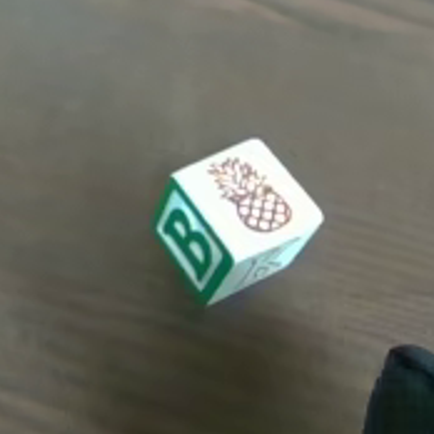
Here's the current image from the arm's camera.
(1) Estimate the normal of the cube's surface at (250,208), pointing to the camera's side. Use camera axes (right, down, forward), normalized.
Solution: (0.27, -0.48, -0.83)
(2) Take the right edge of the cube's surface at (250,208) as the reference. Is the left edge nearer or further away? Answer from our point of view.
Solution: nearer
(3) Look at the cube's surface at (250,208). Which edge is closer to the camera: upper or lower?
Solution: the lower edge
